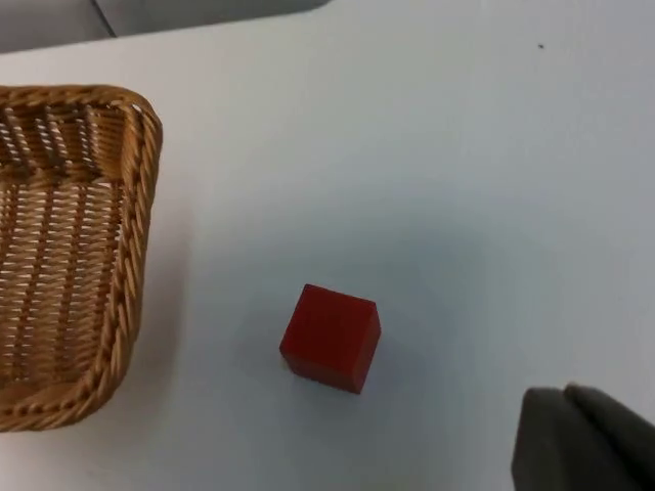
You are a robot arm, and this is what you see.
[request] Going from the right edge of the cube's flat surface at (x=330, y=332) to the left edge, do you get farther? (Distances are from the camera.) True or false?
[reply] True.
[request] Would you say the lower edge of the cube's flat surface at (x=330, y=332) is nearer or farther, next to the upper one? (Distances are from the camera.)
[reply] Nearer.
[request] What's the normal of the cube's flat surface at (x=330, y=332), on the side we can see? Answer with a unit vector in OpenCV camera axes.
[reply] [-0.17, -0.49, -0.86]
